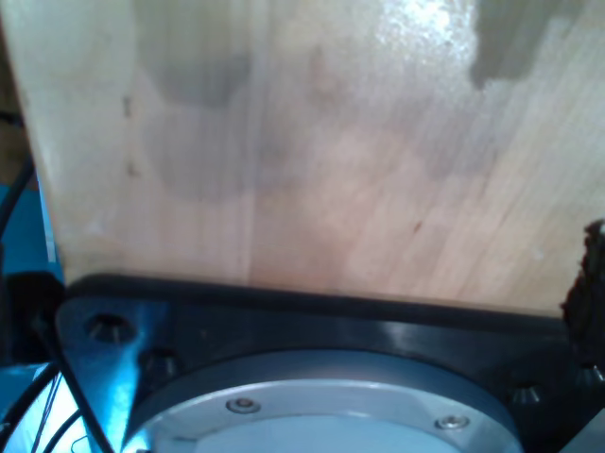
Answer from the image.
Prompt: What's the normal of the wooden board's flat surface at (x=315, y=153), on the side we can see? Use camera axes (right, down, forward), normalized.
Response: x=-0.01, y=0.69, z=-0.72

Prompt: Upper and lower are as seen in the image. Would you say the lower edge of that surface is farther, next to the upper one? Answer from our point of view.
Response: yes

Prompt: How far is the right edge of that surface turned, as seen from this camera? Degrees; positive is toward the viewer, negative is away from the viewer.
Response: 0

